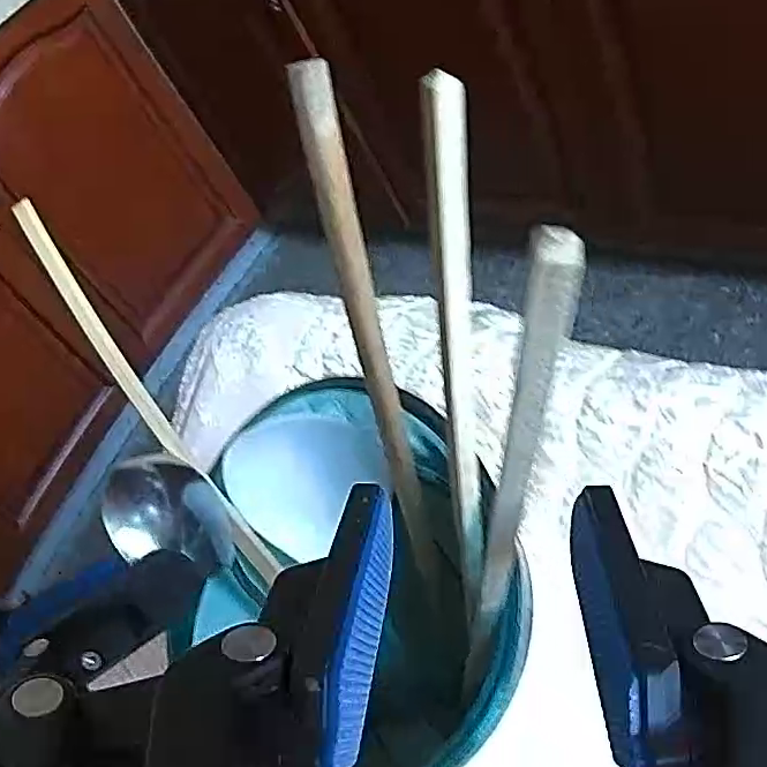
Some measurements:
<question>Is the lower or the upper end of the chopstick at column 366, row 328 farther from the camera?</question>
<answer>Lower.</answer>
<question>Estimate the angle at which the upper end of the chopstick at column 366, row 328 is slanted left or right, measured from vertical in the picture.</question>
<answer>Left by 14°.</answer>
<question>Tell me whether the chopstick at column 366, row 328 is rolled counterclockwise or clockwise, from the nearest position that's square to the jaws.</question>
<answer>Counterclockwise.</answer>
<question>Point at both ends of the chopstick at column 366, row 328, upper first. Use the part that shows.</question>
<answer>column 305, row 59 and column 437, row 594</answer>
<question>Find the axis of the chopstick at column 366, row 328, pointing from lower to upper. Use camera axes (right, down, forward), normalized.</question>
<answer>[-0.21, -0.84, -0.50]</answer>
